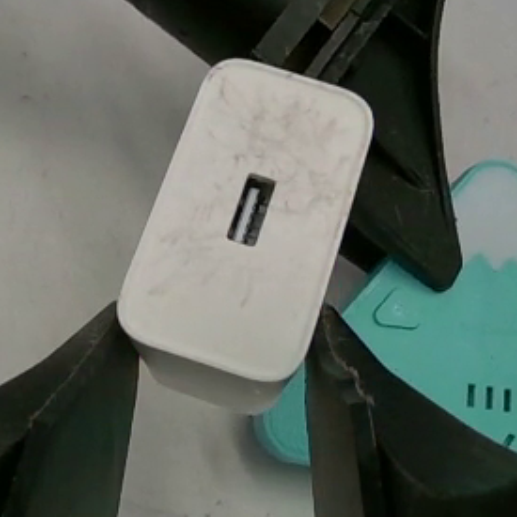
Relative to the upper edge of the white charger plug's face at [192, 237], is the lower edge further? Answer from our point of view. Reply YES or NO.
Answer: NO
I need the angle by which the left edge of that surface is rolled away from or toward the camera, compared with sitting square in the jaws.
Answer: toward by 1 degree
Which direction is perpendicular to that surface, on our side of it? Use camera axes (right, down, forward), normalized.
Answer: [0.03, -0.27, -0.96]
